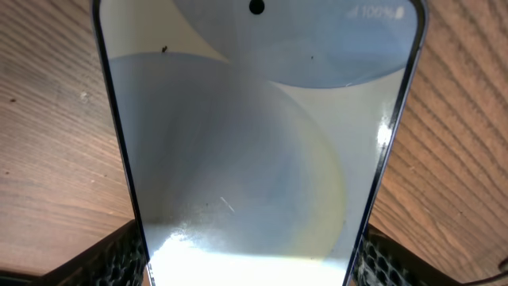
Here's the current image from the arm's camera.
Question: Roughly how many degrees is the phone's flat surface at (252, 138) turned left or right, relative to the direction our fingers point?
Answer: 2 degrees left

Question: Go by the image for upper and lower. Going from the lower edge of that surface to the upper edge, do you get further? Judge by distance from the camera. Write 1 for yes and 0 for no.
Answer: 0

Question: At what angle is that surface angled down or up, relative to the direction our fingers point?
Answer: 2 degrees up

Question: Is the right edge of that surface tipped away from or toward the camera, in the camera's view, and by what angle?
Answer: 3 degrees toward the camera

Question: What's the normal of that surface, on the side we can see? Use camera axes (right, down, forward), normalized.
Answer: [-0.04, 0.41, -0.91]

